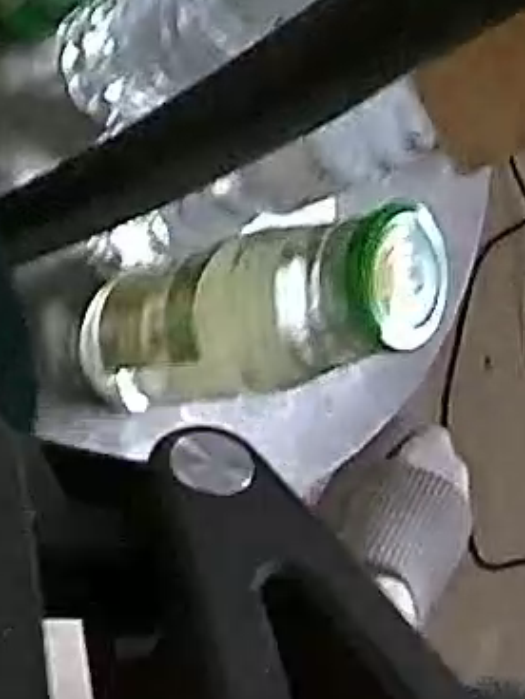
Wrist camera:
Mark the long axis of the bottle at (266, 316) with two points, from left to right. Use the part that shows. (77, 357) and (450, 262)
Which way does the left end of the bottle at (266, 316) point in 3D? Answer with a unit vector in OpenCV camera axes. (-0.71, 0.11, 0.69)
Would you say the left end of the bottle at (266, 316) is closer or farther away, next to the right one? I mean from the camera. farther away
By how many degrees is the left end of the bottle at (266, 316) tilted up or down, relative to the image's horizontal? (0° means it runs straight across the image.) 14° down
